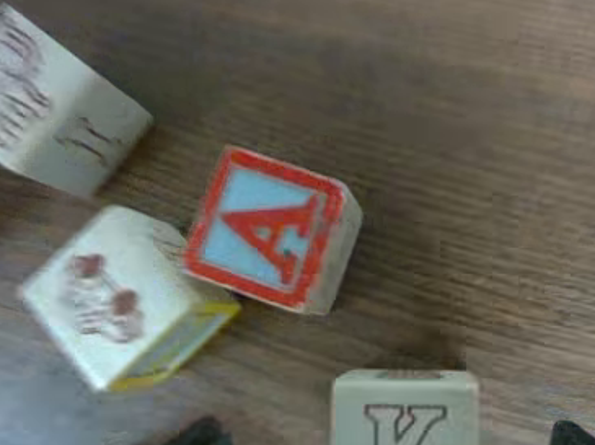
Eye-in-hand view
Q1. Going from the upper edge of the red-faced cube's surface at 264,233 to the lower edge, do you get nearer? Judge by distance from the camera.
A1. yes

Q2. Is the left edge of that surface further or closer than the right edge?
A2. further

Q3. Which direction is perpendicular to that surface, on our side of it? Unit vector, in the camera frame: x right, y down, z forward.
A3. x=-0.22, y=-0.20, z=-0.95

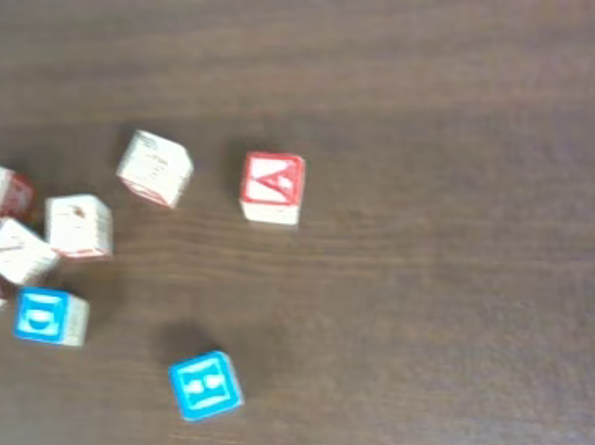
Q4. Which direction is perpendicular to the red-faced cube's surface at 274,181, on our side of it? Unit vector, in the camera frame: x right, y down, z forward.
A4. x=0.03, y=-0.25, z=-0.97

